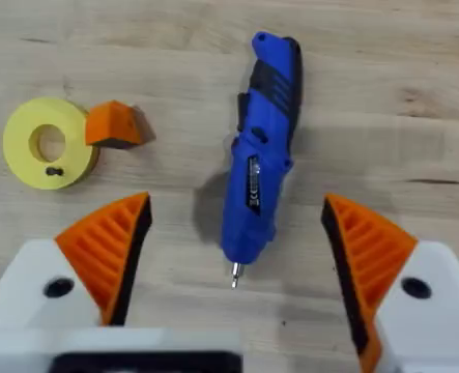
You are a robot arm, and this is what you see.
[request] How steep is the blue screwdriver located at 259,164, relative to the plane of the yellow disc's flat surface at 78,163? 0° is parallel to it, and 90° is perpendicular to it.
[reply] 2 degrees
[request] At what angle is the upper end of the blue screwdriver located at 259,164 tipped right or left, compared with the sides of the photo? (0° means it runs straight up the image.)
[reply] 12 degrees right
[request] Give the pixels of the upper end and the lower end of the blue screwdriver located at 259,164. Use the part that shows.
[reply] 286,36 and 233,287
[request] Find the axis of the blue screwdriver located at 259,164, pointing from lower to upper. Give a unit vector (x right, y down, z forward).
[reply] (0.20, -0.98, -0.03)
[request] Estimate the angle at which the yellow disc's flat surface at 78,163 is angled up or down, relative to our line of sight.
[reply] 0 degrees
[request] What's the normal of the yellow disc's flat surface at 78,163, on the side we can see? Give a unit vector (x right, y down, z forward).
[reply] (-0.07, 0.05, -1.00)
